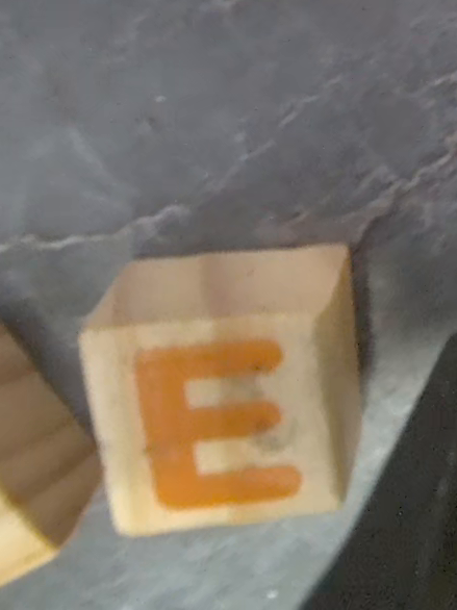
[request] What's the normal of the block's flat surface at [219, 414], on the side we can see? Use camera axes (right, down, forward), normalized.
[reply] (-0.25, 0.57, -0.79)
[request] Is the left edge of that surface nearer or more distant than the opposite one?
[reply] more distant
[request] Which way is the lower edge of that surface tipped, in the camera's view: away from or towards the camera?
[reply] away
